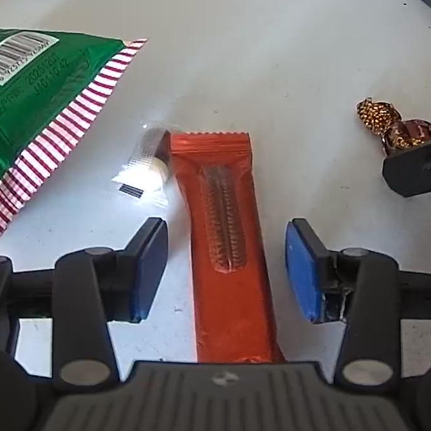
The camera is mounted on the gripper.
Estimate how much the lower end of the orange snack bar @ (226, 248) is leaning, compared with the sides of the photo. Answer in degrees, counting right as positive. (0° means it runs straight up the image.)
7
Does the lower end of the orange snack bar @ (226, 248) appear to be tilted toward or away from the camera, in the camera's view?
toward the camera
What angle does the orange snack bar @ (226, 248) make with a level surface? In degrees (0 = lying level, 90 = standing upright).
0°
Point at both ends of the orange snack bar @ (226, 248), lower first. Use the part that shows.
(241, 367) and (211, 128)
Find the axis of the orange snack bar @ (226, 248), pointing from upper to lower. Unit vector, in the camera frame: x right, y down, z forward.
(0.09, 0.80, -0.59)
